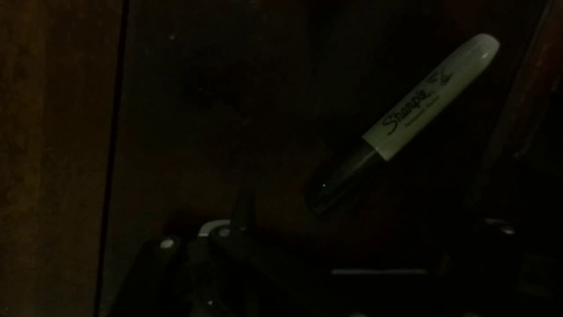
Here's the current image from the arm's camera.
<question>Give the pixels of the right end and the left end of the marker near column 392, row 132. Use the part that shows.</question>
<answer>column 494, row 38 and column 309, row 208</answer>
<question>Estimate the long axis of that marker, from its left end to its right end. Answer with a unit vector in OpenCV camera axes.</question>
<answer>(0.70, -0.69, -0.19)</answer>
